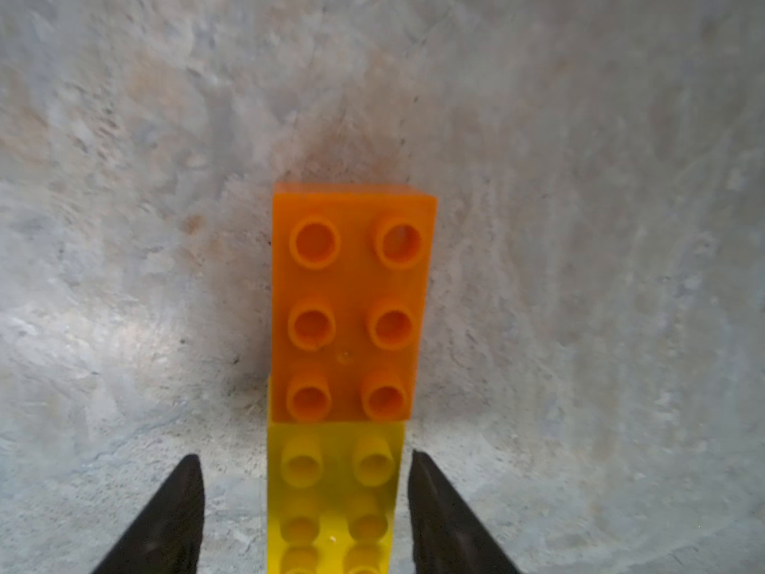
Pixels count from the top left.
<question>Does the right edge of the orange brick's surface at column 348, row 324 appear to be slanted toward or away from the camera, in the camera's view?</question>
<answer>Away</answer>
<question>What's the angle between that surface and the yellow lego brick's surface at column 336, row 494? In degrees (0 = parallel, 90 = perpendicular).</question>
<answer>2°</answer>
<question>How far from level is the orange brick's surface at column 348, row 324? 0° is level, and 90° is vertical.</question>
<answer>1°</answer>
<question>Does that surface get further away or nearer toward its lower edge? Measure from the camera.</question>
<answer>Further away</answer>
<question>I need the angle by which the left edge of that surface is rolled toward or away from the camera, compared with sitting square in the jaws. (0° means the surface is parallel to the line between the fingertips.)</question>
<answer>4° toward</answer>
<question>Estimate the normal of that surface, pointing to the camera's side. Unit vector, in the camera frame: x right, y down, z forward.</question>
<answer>x=0.25, y=0.35, z=-0.90</answer>
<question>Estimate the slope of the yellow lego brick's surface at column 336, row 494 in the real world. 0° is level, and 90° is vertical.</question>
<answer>2°</answer>
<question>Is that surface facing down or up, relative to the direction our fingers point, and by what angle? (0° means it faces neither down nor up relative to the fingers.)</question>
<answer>13° up</answer>
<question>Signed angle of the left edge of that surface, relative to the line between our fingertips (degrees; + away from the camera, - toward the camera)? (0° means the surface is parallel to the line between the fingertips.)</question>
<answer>-3</answer>
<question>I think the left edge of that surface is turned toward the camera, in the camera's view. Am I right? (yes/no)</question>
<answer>Yes</answer>
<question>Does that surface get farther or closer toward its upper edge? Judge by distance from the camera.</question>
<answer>Closer</answer>
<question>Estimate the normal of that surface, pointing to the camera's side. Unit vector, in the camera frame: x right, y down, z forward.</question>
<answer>x=0.24, y=0.33, z=-0.92</answer>
